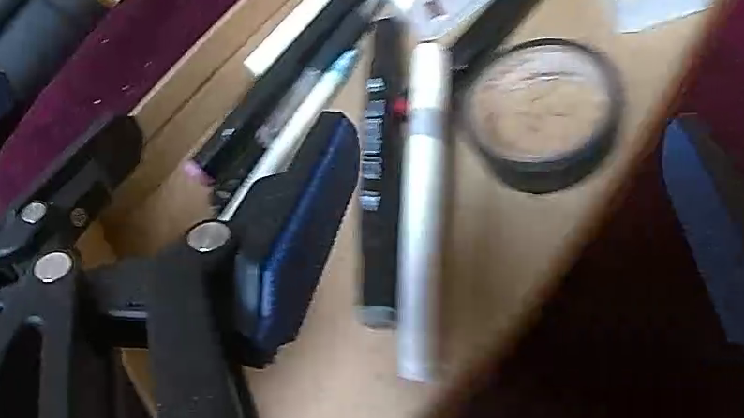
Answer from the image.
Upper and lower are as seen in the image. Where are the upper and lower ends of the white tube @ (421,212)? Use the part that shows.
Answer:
(430,42) and (418,381)
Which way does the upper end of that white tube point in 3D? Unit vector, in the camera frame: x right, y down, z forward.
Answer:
(0.09, -0.96, 0.27)
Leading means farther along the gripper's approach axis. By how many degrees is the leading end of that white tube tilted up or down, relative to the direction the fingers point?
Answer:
Up by 35 degrees
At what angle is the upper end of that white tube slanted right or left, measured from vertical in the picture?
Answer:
Right by 2 degrees
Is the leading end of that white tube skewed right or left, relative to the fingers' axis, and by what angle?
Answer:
Left by 2 degrees
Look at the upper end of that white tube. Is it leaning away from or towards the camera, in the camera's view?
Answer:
Away from the camera
